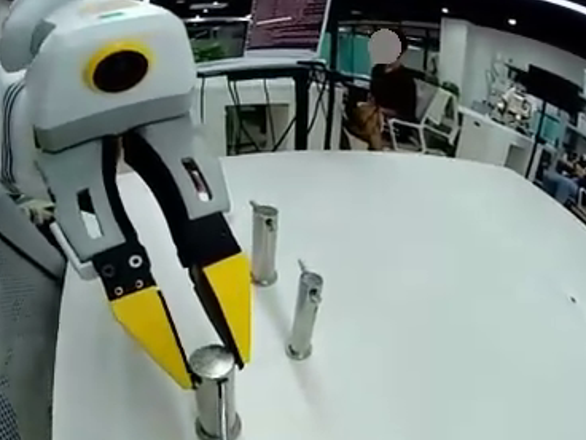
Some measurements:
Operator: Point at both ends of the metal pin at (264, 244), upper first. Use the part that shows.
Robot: (266, 202) and (262, 286)
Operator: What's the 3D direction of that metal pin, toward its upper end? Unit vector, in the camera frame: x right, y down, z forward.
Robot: (0.08, -0.88, -0.46)
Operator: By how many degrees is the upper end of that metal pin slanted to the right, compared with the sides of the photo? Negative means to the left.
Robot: 2
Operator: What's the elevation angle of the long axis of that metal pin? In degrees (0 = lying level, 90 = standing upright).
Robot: 90°
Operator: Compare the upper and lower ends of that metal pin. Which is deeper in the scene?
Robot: lower
